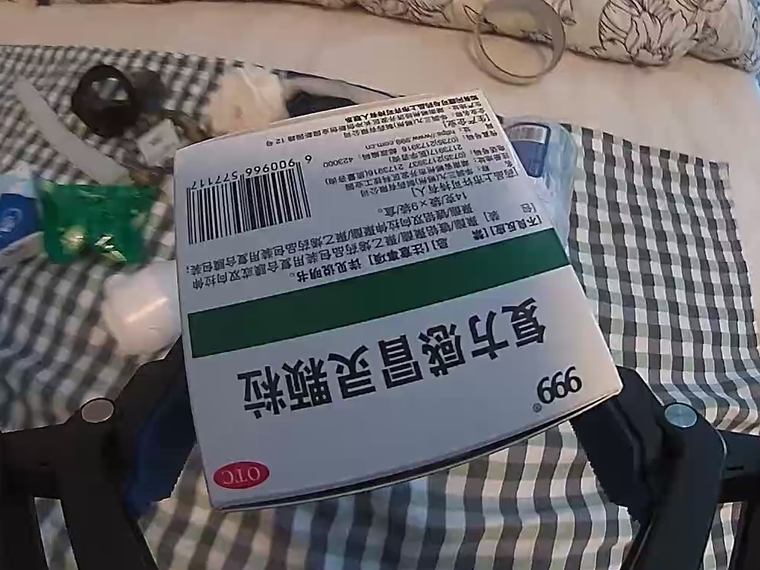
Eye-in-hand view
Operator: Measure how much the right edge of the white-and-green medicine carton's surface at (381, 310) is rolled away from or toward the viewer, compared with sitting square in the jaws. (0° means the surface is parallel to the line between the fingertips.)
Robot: Away by 1°.
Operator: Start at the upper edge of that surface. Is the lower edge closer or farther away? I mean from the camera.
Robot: Closer.
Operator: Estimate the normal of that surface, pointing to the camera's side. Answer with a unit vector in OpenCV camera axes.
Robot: [0.01, -0.37, -0.93]
